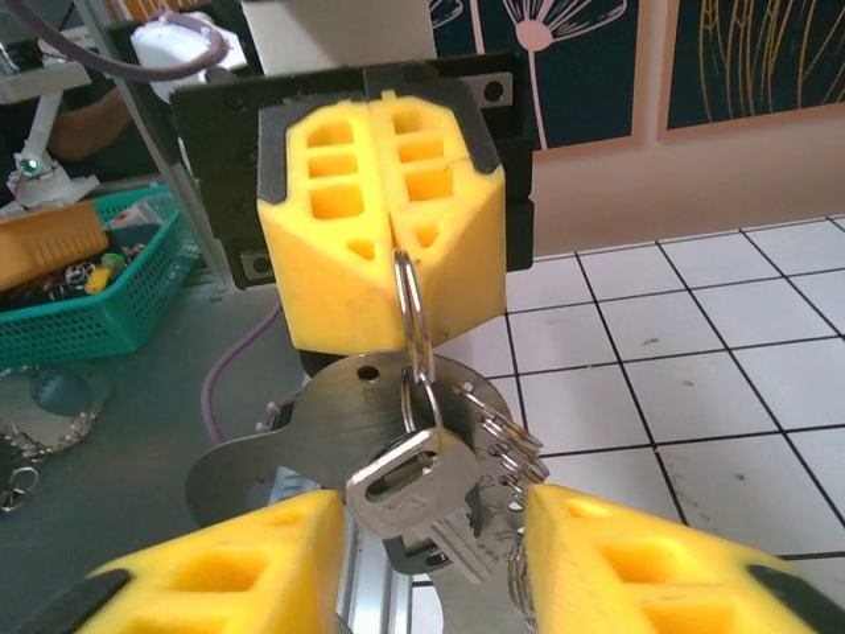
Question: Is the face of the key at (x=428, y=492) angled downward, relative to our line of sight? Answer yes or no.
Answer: yes

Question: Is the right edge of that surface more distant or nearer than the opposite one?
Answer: more distant

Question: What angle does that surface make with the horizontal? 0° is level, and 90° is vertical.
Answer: 84 degrees

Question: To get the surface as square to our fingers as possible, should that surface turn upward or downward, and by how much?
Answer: turn it up by 5 degrees

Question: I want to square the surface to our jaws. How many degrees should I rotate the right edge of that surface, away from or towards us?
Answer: turn it towards us by 8 degrees

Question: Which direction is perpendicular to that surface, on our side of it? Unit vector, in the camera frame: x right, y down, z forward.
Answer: (0.14, 0.50, -0.85)

